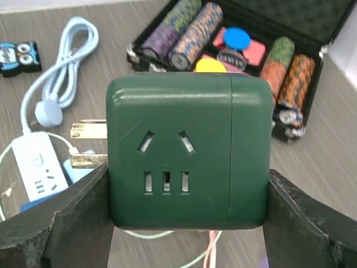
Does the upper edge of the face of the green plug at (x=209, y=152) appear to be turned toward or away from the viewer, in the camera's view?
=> toward
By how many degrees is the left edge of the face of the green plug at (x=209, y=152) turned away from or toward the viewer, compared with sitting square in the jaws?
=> toward by 1°
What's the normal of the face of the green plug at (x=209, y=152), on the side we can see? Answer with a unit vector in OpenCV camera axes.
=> x=-0.03, y=0.14, z=-0.99
